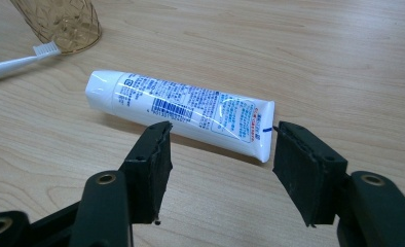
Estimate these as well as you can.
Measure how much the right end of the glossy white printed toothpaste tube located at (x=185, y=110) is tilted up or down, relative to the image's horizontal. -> 15° down
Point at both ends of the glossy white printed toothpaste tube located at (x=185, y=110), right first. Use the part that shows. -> (x=276, y=134) and (x=86, y=84)
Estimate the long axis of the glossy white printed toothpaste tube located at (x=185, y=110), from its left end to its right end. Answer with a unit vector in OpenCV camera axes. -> (0.97, 0.25, 0.00)
